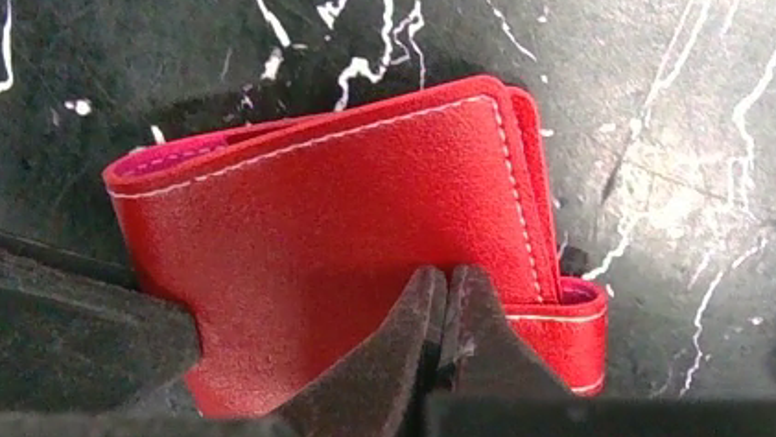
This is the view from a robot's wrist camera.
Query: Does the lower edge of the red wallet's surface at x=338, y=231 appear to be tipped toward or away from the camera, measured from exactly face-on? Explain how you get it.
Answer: Normal (right, down, forward): (-0.06, 0.41, -0.91)
Result: away
